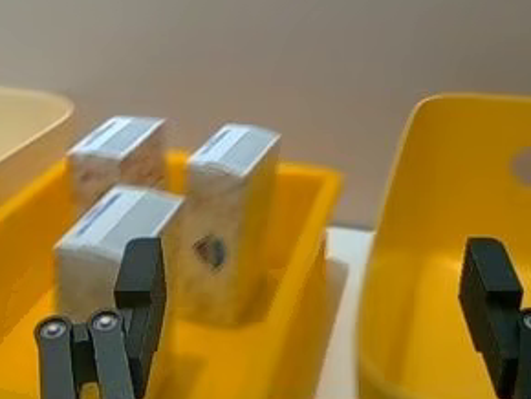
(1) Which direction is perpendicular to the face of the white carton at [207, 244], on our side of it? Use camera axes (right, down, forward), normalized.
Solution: (-0.34, 0.41, -0.85)
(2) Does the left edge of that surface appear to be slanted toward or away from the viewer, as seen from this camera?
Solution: Away from the viewer.
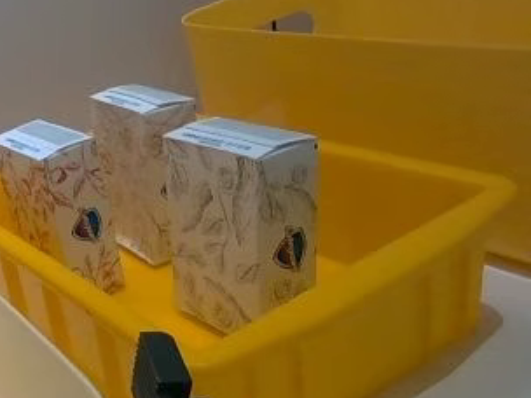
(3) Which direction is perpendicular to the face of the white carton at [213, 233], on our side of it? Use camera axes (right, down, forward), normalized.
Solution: (-0.66, 0.30, -0.69)
